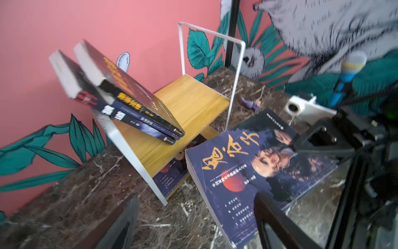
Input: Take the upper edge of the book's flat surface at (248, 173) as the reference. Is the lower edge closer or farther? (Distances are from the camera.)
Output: Closer.
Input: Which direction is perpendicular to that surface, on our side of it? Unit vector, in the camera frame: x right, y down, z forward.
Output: (-0.07, -0.64, -0.77)
